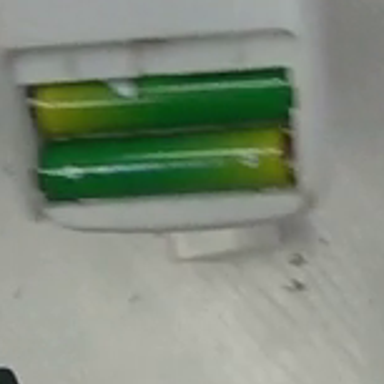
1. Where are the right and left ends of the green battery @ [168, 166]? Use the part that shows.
[293, 158] and [40, 174]
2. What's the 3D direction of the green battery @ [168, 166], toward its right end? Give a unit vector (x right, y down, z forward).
(0.97, -0.06, -0.23)
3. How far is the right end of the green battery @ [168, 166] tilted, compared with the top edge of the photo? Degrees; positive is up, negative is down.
4
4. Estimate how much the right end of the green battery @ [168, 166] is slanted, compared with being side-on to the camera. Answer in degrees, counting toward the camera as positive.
15
